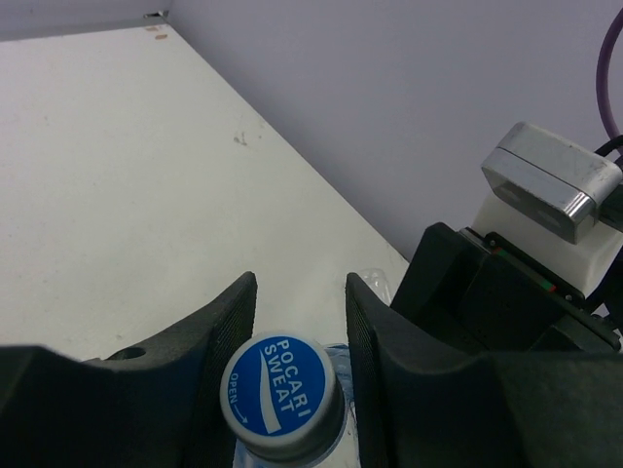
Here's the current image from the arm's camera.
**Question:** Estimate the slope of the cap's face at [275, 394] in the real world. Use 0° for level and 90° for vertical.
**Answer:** 38 degrees

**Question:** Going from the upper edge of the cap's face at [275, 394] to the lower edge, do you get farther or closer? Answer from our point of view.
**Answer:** closer

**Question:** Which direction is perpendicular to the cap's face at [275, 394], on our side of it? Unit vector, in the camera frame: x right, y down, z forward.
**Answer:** x=-0.06, y=-0.62, z=-0.78

